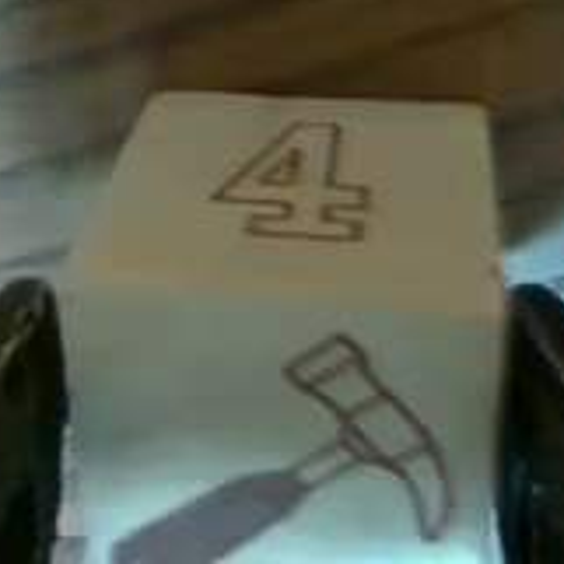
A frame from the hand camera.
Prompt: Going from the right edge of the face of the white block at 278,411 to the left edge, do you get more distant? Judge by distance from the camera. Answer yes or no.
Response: Yes

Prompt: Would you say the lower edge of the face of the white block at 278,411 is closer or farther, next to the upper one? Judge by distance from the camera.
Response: Farther

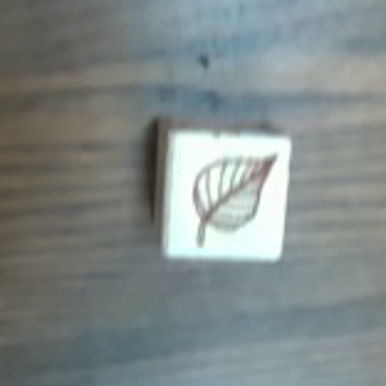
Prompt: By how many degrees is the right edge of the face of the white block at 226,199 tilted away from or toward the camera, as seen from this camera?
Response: 8° away

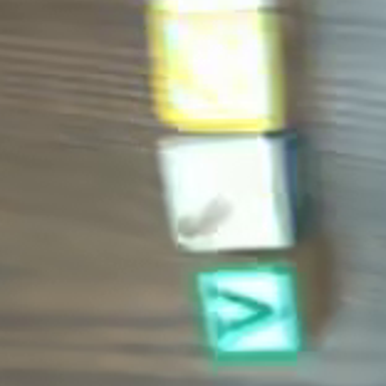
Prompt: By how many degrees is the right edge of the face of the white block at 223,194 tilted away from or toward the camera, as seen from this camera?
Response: 22° toward

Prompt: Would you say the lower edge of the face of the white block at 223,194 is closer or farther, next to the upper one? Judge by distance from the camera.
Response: Farther

